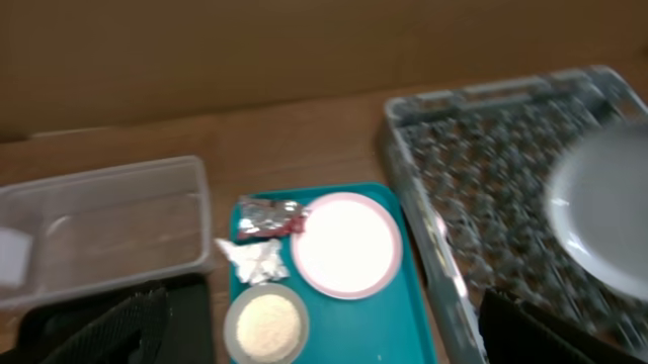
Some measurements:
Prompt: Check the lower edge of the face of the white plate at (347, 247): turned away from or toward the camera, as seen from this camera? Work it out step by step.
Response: Normal (right, down, forward): [0.03, -0.46, -0.89]
Result: toward the camera

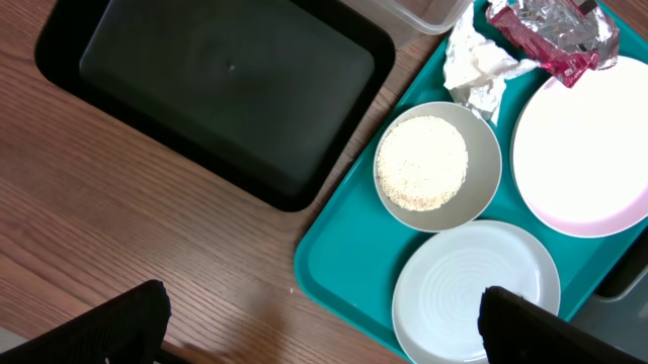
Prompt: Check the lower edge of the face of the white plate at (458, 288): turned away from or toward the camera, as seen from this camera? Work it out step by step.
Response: Normal (right, down, forward): [0.04, 0.15, -0.99]
Result: away from the camera

